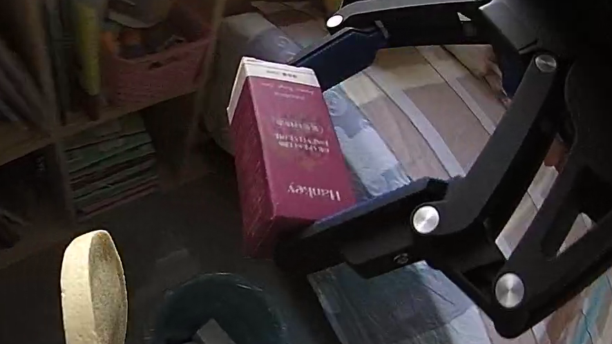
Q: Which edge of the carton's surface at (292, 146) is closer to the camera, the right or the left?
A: left
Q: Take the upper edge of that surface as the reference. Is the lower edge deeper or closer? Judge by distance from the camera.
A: closer
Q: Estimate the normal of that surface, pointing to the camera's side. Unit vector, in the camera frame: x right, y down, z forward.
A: (0.38, -0.57, -0.73)
